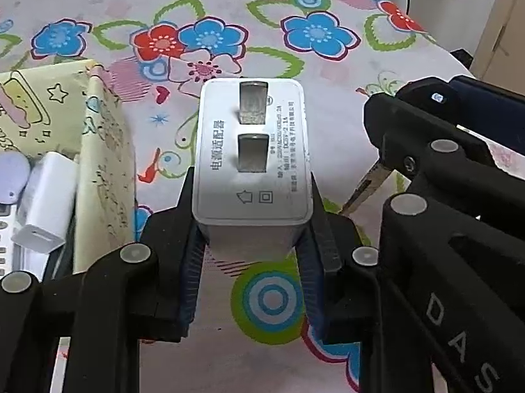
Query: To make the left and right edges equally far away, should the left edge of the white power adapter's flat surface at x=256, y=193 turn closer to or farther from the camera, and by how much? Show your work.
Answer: Normal (right, down, forward): (0.04, -0.32, -0.95)
Result: Turn it 2° farther from the camera.
